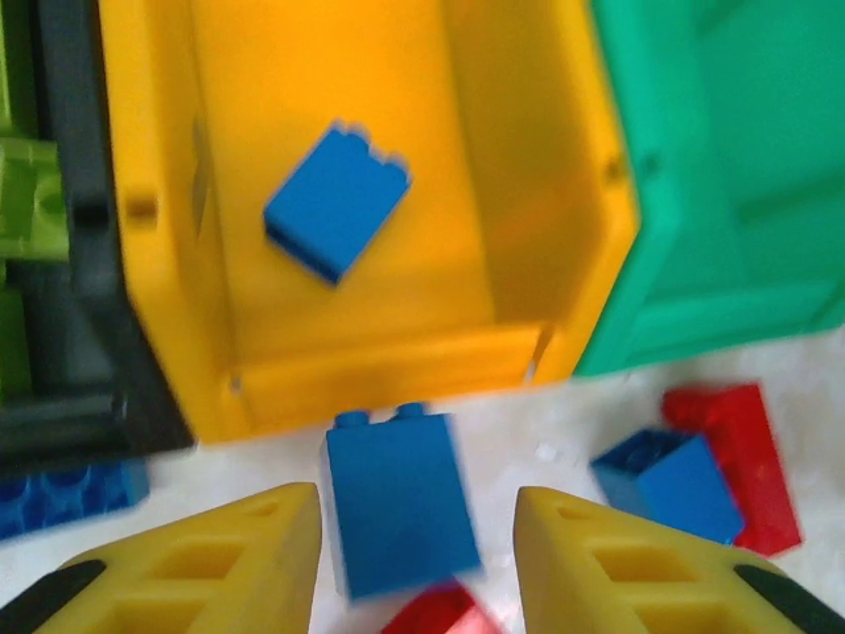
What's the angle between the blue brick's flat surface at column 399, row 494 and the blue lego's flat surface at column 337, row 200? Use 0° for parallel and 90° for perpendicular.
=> 13°
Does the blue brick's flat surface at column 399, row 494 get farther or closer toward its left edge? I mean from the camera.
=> closer
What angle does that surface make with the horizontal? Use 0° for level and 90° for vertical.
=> 14°
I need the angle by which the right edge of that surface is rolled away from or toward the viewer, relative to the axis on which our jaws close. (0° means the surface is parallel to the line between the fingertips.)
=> 12° away
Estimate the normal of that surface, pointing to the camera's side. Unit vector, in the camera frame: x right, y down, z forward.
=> [0.21, -0.32, -0.92]
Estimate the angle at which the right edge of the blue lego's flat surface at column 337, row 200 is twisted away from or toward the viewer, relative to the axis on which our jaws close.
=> 13° away
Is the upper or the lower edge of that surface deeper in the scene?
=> upper
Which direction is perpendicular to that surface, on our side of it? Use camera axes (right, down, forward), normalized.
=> [0.23, -0.10, -0.97]
